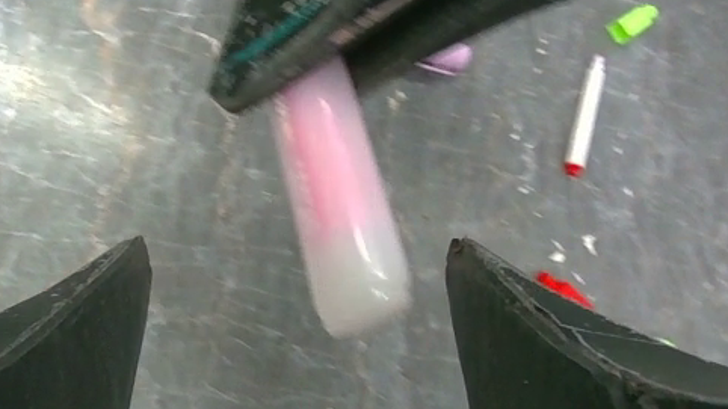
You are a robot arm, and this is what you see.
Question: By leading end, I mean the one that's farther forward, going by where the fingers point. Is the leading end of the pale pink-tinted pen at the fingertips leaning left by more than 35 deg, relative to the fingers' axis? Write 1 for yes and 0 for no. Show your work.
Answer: Ends: upper (305, 67); lower (375, 329)
Axis, lower to upper (right, down, forward): x=-0.25, y=-0.92, z=0.30
Fingers: x=-0.06, y=-0.81, z=0.59
Result: 0

